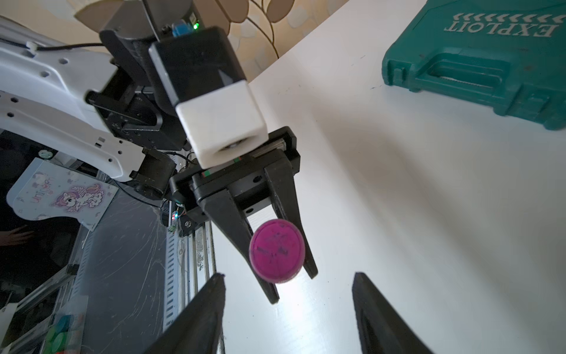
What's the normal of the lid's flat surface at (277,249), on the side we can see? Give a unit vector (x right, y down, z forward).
x=-0.09, y=-0.26, z=-0.96
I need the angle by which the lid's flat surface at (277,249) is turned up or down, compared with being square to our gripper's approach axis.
Up by 42 degrees.
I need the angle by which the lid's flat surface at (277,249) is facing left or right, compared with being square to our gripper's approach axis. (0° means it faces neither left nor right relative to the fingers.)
Left by 6 degrees.
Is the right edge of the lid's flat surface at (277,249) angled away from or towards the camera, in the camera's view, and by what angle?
Towards the camera by 7 degrees.
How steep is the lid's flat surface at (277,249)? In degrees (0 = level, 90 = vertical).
25 degrees.
